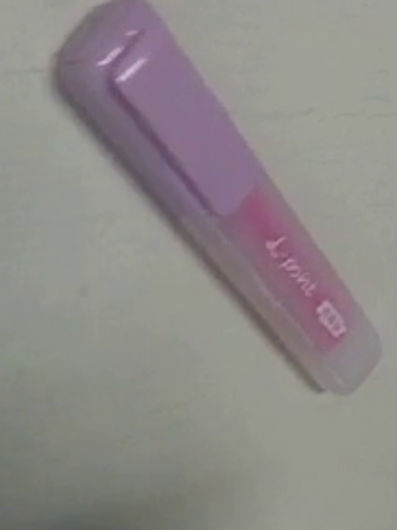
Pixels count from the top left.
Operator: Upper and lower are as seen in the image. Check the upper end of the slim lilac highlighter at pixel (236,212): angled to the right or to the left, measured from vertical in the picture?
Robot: To the left.
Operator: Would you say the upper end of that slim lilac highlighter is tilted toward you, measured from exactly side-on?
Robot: Yes.
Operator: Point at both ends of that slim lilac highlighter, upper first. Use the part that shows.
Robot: (87,16) and (364,381)
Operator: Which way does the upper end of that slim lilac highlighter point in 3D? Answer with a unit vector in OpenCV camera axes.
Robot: x=-0.55, y=-0.62, z=-0.56
